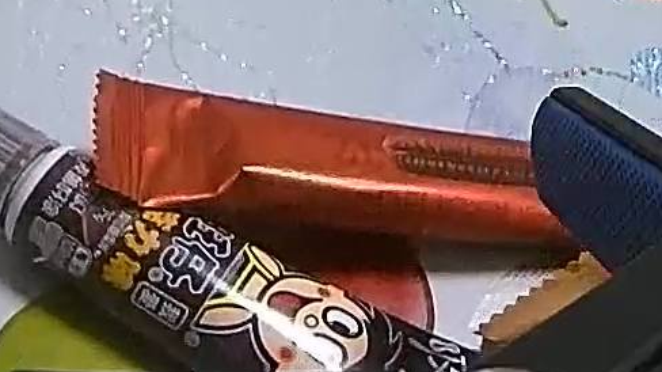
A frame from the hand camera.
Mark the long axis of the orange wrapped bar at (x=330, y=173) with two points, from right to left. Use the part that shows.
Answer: (x=575, y=203) and (x=86, y=130)
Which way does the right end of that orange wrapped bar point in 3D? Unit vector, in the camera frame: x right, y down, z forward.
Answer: [0.94, 0.15, 0.31]
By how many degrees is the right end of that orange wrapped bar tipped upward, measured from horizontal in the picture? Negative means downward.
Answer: -9
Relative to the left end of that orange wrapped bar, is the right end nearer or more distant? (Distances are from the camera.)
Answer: more distant
